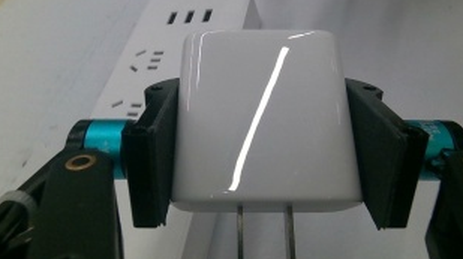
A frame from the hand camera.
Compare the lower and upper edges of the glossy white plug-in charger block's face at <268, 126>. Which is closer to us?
The lower edge
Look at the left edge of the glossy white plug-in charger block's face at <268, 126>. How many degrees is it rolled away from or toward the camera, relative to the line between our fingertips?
0 deg
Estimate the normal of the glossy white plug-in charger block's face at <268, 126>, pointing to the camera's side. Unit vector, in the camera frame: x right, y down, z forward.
[0.01, -0.33, -0.94]
